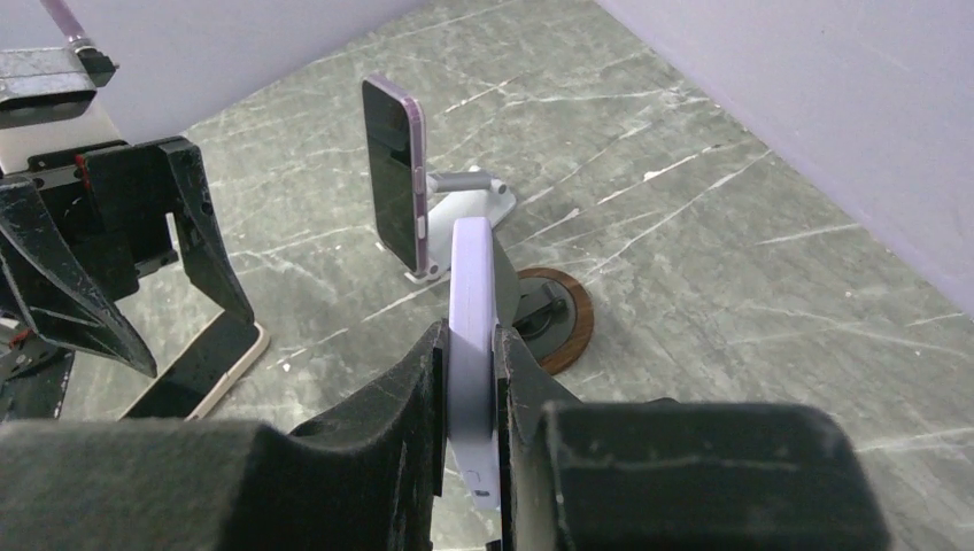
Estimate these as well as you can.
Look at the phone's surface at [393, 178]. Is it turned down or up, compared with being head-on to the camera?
down
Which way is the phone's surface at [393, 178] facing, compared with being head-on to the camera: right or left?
left
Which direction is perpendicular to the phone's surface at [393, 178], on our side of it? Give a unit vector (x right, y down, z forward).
(-0.79, 0.36, -0.50)
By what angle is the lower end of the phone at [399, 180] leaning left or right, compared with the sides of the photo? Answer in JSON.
{"direction": "right", "degrees": 5}
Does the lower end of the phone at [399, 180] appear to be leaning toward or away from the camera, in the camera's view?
away
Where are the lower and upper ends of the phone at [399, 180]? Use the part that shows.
[408, 278] and [389, 74]
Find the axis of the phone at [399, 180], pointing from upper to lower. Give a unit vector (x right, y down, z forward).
(-0.02, 0.80, 0.60)
